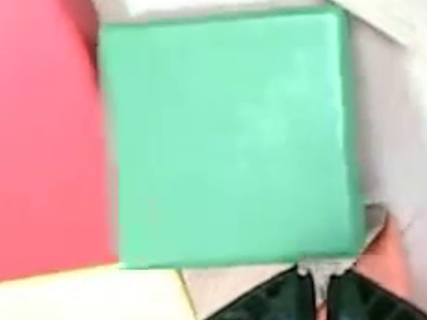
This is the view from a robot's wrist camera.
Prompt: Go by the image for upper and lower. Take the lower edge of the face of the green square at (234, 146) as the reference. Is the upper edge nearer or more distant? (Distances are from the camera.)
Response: nearer

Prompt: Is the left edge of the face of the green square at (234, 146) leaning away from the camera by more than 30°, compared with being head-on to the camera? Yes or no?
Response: no

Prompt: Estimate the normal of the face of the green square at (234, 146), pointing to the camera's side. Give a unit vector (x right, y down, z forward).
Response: x=-0.29, y=0.27, z=-0.92

